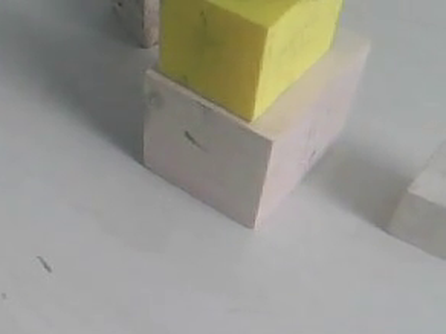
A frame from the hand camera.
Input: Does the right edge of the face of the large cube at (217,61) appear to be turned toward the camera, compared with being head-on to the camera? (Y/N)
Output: Y
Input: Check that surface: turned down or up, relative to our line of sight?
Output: Down.
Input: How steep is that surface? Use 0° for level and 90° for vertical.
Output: 89°.
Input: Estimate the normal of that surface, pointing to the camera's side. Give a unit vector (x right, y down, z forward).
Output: (-0.57, 0.61, -0.55)
